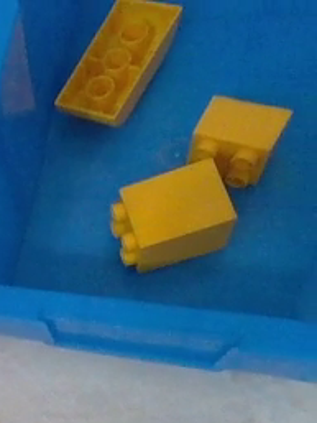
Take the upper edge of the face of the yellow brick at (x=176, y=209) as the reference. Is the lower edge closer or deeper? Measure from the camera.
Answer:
closer
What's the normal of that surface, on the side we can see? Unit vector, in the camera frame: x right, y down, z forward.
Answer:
x=0.03, y=-0.45, z=-0.89
